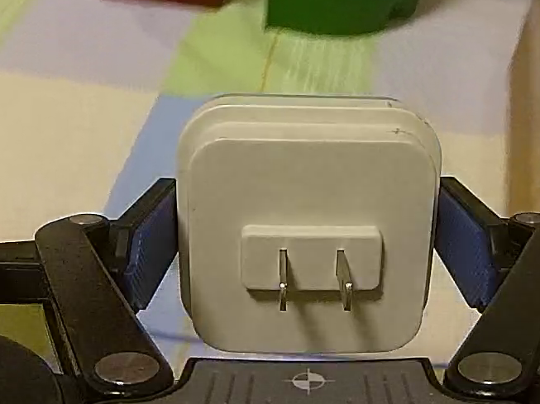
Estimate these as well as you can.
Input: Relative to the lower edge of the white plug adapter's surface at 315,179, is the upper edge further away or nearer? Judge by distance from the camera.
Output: Nearer.
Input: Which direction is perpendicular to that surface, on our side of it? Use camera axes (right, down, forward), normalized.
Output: [-0.02, 0.35, -0.94]
